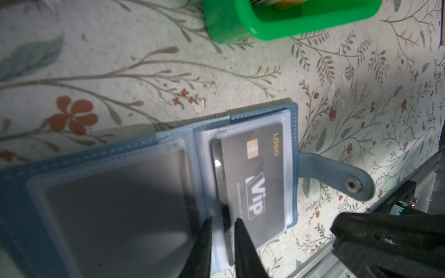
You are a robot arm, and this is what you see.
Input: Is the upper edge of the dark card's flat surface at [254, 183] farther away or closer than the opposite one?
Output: closer
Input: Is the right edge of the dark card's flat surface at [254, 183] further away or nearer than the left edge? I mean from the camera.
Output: further away
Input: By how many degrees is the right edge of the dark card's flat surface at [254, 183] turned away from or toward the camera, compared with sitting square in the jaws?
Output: away by 27 degrees
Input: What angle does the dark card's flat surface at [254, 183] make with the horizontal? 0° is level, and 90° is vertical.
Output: 0 degrees
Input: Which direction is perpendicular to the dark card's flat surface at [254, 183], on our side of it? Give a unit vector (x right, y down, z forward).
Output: x=0.46, y=0.18, z=-0.87
